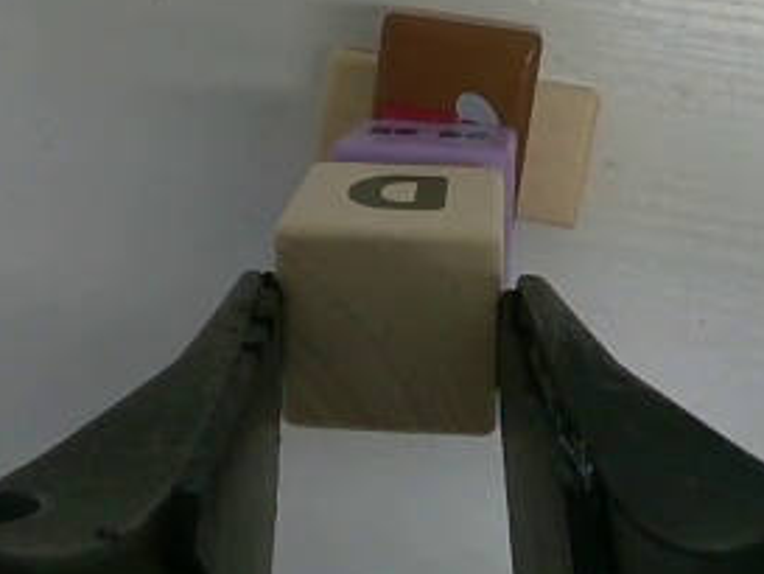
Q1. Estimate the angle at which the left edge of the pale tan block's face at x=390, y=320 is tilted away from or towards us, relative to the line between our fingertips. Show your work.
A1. Normal (right, down, forward): [-0.12, 0.42, -0.90]
Line between the fingertips: [1.00, -0.01, -0.02]
Result: Away from us by 6 degrees

